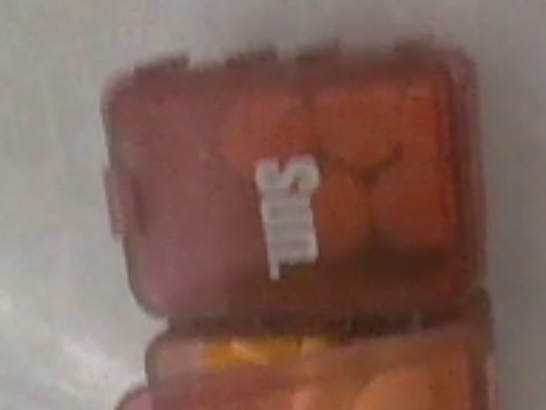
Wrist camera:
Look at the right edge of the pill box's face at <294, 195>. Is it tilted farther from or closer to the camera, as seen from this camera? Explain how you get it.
Normal (right, down, forward): (-0.29, 0.25, -0.92)
Result: Closer
